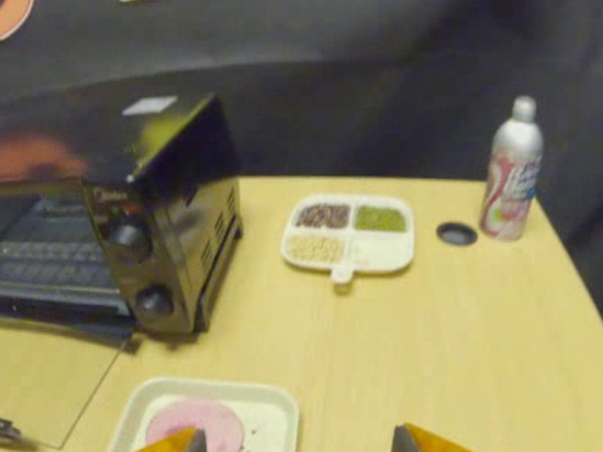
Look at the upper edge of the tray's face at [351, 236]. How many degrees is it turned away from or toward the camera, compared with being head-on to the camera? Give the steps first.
Normal (right, down, forward): (-0.06, -0.83, -0.56)
Result: 54 deg away from the camera
